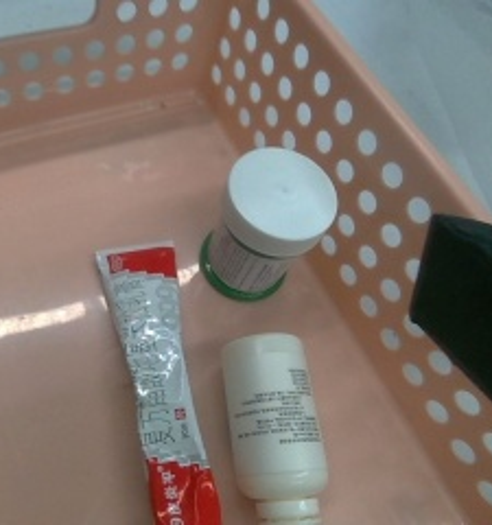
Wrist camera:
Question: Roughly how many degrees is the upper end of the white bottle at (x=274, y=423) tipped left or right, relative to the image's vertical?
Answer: left by 9 degrees

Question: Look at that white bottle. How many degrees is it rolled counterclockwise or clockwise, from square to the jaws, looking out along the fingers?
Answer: counterclockwise by 6 degrees

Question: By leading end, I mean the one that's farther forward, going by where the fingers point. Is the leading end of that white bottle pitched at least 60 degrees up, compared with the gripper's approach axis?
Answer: no

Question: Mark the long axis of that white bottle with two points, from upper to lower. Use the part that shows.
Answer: (x=260, y=334) and (x=289, y=524)

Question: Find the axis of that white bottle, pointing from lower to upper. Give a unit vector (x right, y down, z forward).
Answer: x=-0.14, y=-0.92, z=0.37

